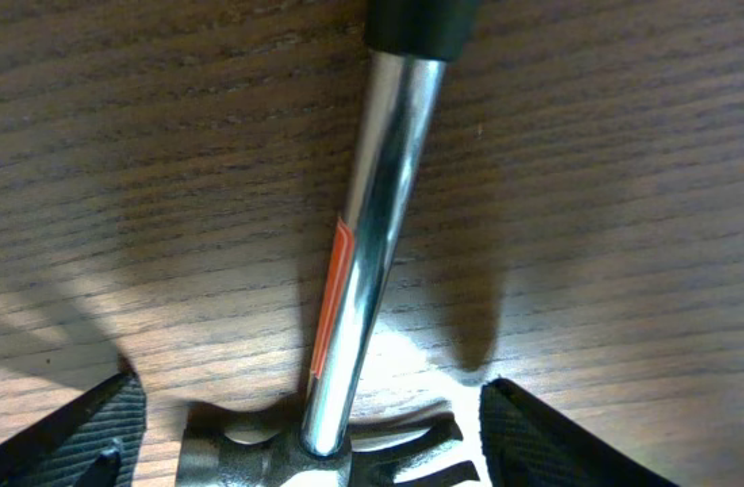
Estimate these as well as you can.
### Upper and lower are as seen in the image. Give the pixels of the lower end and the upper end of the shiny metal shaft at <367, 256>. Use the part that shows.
<322, 456> and <411, 56>

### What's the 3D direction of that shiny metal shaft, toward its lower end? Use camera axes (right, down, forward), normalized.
(-0.19, 0.85, 0.49)

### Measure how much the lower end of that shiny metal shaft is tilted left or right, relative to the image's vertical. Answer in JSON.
{"direction": "left", "degrees": 13}

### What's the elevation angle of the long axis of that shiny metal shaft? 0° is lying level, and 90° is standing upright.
1°

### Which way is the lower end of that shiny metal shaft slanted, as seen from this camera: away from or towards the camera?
away

